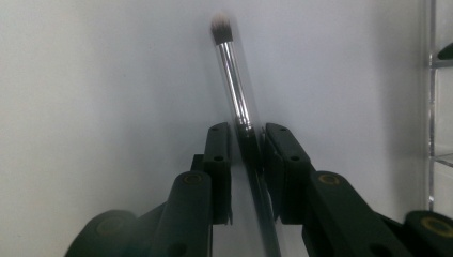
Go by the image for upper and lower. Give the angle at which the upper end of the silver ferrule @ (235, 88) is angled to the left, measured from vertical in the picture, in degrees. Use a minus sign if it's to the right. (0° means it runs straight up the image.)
14
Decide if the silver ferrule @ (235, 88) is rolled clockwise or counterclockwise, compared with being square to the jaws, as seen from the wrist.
CCW.
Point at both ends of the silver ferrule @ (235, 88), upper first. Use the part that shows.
(224, 42) and (246, 132)
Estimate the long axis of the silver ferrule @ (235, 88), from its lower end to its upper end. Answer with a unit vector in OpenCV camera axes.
[-0.25, -0.96, -0.16]
